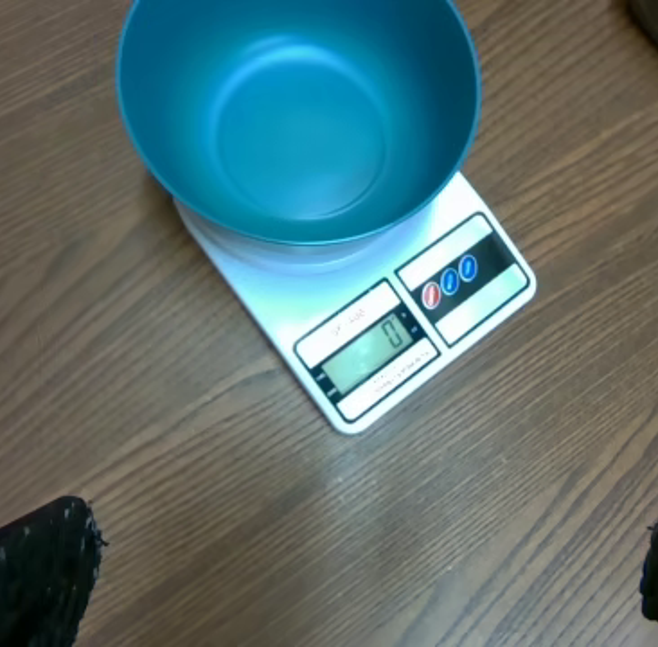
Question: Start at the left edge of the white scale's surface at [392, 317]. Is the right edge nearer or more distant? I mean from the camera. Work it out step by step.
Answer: Normal (right, down, forward): x=0.11, y=-0.10, z=-0.99
Result: more distant

